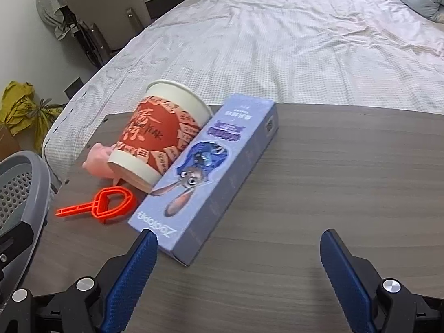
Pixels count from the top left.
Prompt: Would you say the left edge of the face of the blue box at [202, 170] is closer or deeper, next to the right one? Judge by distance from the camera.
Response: deeper

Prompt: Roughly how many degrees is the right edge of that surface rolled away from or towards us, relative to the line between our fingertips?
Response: 11° towards us

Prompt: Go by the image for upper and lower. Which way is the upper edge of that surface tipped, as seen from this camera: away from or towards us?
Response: away from us

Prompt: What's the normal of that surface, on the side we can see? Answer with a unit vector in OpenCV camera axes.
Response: [-0.23, -0.62, -0.75]

